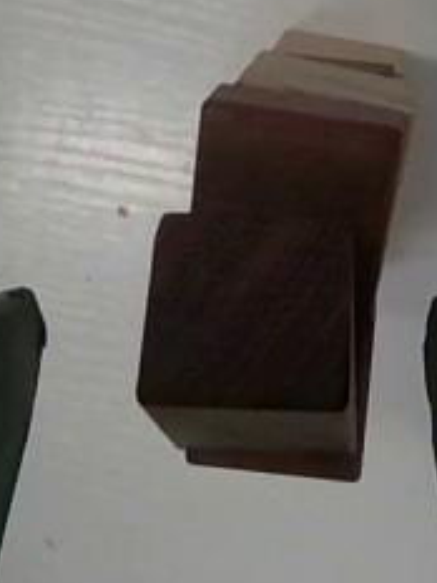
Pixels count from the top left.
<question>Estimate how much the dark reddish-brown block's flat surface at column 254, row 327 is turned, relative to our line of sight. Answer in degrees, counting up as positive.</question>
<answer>19</answer>
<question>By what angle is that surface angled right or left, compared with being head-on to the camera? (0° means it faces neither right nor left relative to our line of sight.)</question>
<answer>5 degrees left</answer>
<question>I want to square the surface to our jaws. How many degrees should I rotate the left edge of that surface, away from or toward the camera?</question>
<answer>Turn it 3 degrees toward the camera</answer>
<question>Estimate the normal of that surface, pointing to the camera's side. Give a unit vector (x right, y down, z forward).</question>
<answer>x=-0.11, y=-0.35, z=-0.93</answer>
